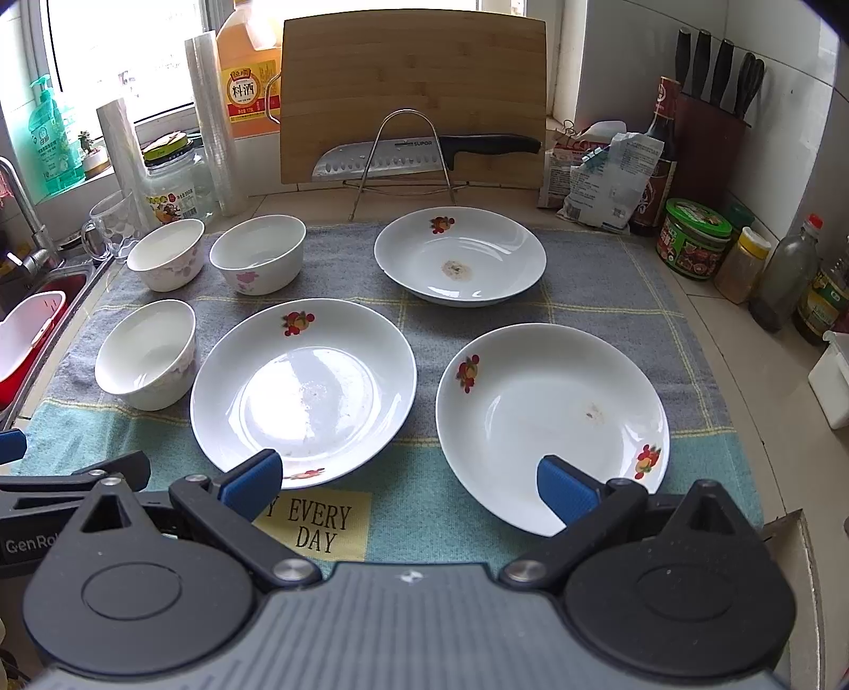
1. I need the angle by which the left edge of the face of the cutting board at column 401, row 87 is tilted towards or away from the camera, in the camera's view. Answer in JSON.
{"direction": "away", "degrees": 3}
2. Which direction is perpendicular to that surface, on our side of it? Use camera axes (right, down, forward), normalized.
[0.00, 0.41, -0.91]
